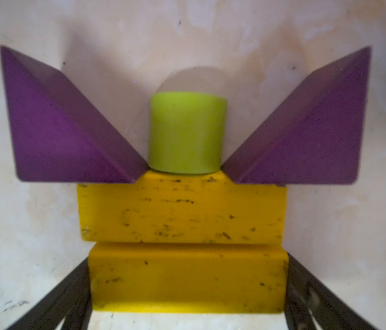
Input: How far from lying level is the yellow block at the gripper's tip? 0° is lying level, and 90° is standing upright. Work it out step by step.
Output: Ends: right (294, 284); left (84, 276)
Axis, left to right (right, down, forward): (1.00, 0.03, 0.06)
Up: (0.05, 0.15, -0.99)
Result: 1°
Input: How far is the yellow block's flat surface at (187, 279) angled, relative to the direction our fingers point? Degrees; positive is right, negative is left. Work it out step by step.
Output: Normal (right, down, forward): (0.06, 0.15, -0.99)
Fingers: (-0.05, -0.45, 0.89)
Result: 0
